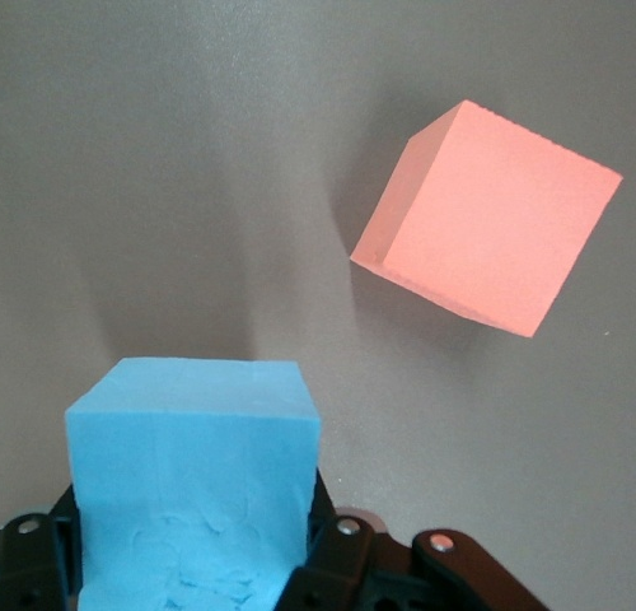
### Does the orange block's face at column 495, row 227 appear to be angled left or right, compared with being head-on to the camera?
Right.

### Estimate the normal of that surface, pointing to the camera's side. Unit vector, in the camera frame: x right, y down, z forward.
(0.10, 0.11, -0.99)

